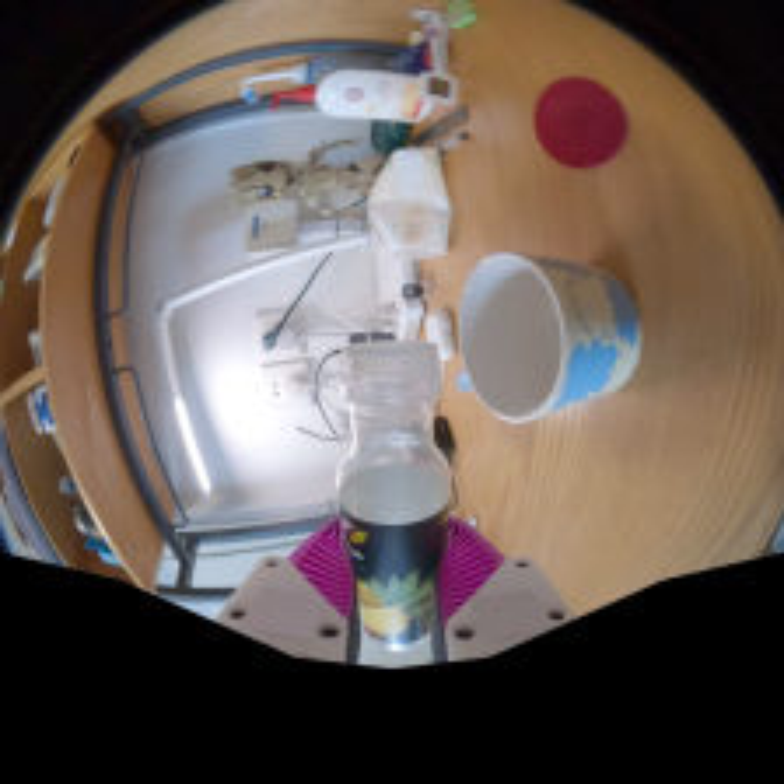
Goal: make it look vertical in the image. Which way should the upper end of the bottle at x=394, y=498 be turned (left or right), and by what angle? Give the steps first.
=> Ends: upper x=387, y=342; lower x=402, y=648
Result: Turn it right by 3 degrees.
